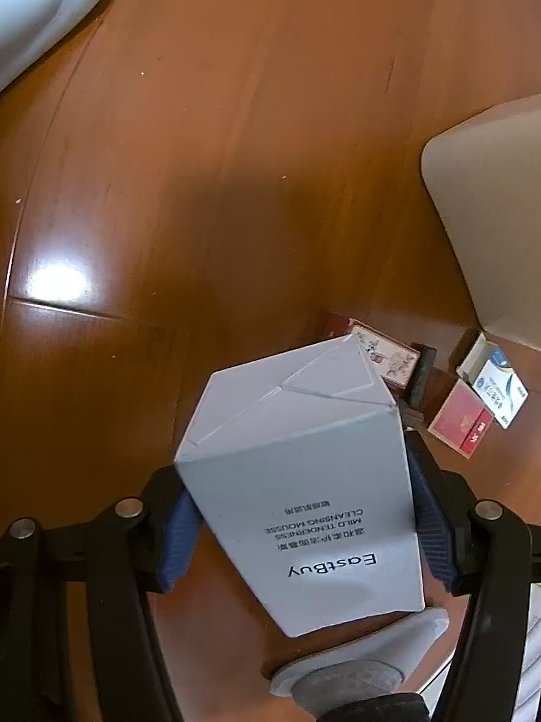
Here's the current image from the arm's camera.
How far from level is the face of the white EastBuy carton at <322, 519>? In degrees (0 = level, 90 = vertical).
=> 21°.
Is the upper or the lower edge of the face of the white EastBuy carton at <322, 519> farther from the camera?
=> Lower.
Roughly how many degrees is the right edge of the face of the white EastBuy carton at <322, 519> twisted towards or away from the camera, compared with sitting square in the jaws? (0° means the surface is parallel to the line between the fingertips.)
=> Away by 2°.
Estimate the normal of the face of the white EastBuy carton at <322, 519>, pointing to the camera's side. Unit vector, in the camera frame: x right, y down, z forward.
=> (-0.03, 0.29, -0.96)
